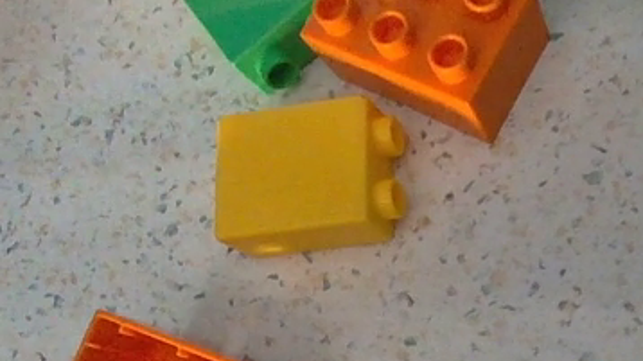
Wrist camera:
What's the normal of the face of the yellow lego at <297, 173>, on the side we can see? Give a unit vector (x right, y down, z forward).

x=-0.48, y=-0.35, z=-0.81

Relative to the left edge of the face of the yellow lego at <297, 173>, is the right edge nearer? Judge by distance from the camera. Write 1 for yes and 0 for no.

1

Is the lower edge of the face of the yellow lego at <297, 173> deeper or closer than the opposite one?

closer

